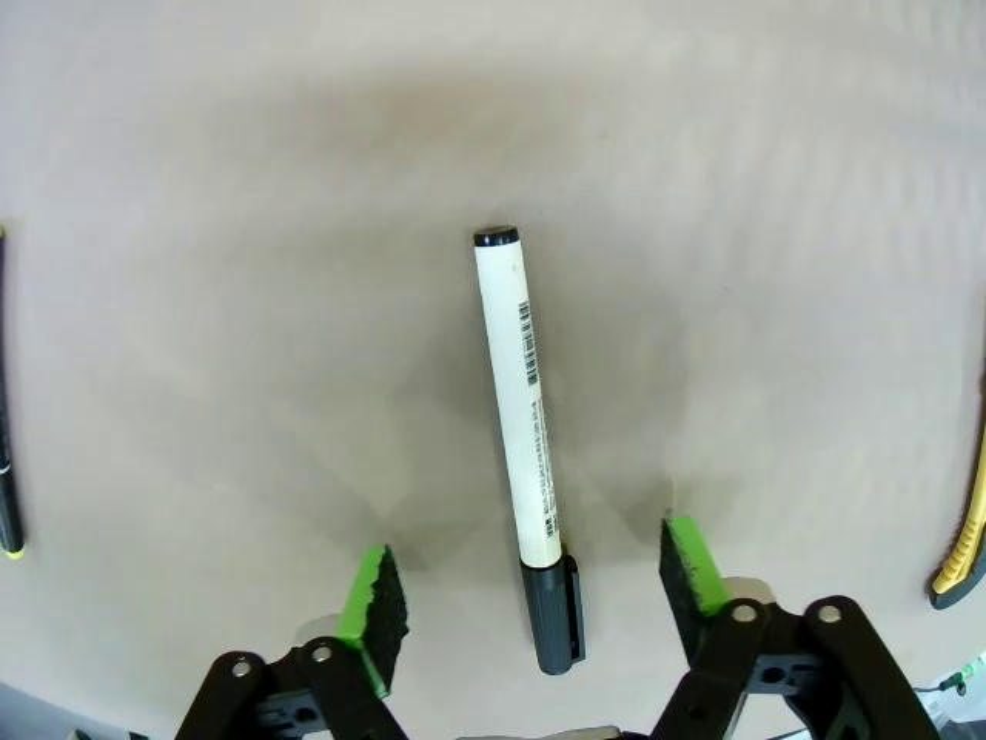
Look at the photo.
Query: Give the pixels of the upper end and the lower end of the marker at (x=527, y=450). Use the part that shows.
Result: (x=491, y=228) and (x=560, y=673)
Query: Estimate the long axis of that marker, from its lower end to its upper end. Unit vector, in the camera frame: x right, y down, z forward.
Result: (-0.16, -0.93, -0.32)
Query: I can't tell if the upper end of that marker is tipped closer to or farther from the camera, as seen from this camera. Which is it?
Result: closer to the camera
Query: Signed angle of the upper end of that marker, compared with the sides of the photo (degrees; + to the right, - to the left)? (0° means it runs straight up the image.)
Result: -9
